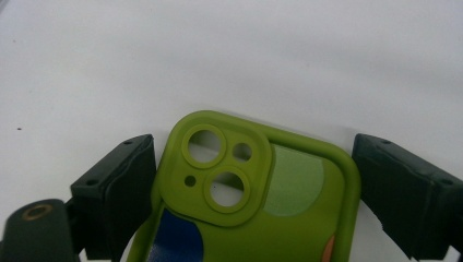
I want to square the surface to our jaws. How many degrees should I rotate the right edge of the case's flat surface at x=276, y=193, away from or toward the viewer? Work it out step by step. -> Normal (right, down, forward): [-0.02, -0.15, -0.99]
Line between the fingertips: [1.00, 0.01, 0.01]
Result: turn it away from the viewer by 2°
